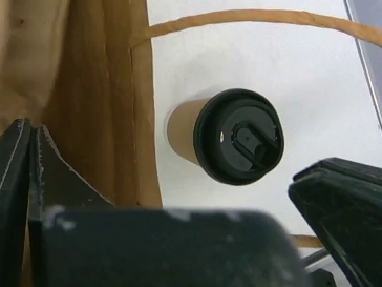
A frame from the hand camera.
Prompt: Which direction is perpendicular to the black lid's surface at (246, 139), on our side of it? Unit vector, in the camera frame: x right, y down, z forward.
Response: [0.47, 0.10, -0.88]

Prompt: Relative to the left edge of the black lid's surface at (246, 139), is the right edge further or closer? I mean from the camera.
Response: further

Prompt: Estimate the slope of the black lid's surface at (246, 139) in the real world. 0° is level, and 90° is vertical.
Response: 4 degrees

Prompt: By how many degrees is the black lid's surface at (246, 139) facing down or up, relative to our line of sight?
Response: down by 6 degrees

